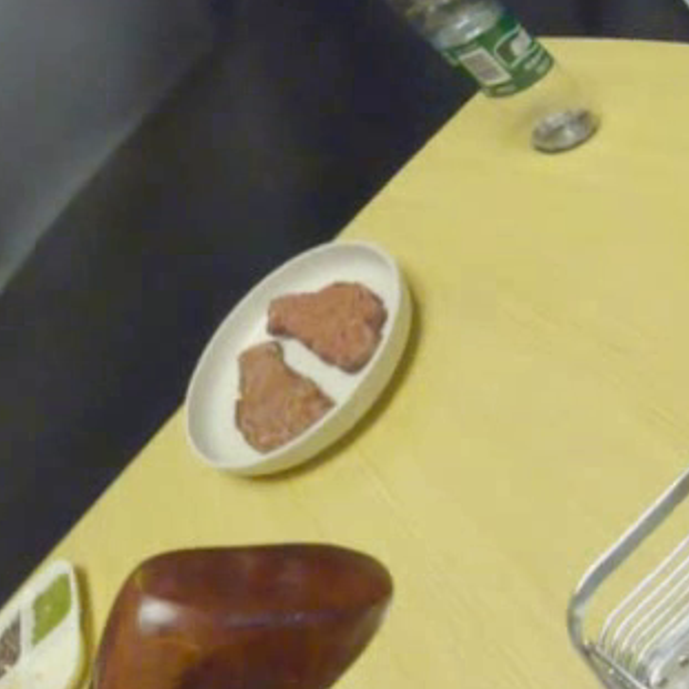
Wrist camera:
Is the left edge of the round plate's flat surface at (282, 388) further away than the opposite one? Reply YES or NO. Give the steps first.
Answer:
Normal (right, down, forward): [-0.65, -0.50, -0.57]
Result: YES
